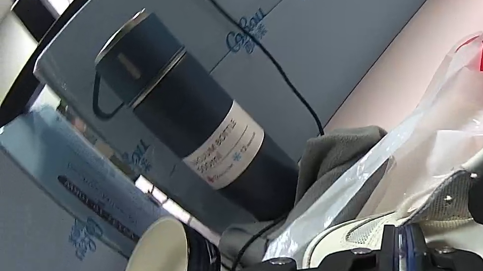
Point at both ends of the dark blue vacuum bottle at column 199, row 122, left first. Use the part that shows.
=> column 116, row 33 and column 291, row 206
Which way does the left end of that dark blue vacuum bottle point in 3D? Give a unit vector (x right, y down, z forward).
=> [-0.69, -0.66, -0.30]
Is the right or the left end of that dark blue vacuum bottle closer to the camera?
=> the left end
